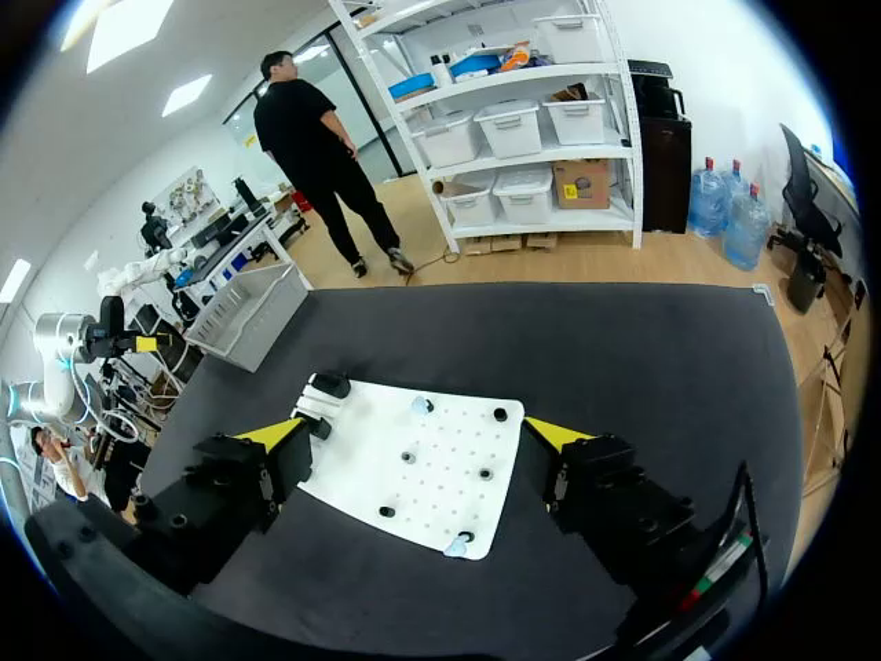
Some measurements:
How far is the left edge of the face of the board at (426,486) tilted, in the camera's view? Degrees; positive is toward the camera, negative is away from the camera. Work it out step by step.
Normal (right, down, forward): x=-0.33, y=-0.62, z=-0.71
Result: -21
